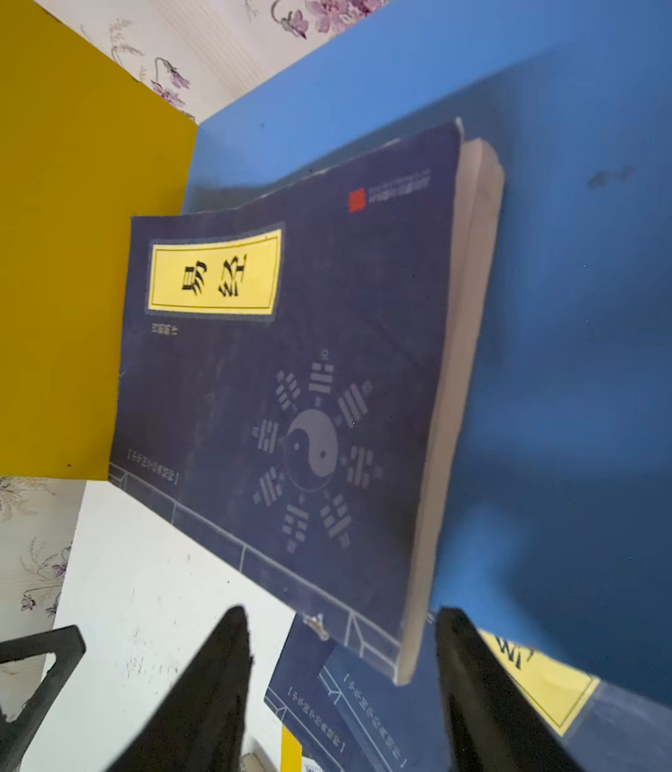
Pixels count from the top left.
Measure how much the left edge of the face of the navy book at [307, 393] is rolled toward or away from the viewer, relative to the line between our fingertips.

away by 42°

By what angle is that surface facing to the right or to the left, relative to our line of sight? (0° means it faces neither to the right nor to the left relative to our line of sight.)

left by 45°

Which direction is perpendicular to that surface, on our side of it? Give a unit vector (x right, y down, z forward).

[-0.66, -0.10, -0.74]

